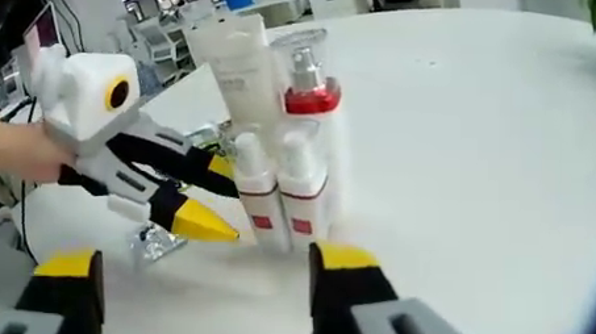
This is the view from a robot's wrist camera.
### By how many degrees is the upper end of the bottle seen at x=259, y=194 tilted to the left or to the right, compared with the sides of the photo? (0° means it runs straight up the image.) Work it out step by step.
Ends: upper x=241, y=133; lower x=277, y=255
Result: 16 degrees to the left

